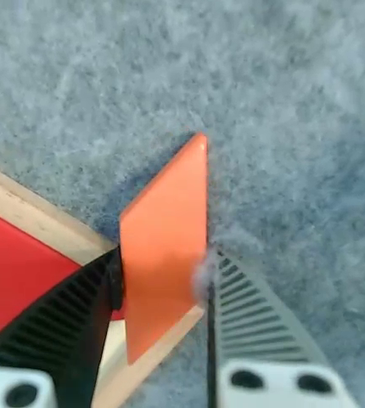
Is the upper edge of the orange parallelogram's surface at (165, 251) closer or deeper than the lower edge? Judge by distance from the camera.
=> Closer.
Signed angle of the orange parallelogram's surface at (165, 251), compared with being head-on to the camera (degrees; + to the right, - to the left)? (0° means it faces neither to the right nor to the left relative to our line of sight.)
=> 3
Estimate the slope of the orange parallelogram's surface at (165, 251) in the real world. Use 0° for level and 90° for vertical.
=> 4 degrees.
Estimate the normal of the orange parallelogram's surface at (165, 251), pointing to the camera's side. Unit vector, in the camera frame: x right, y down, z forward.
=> [0.09, 0.35, -0.93]
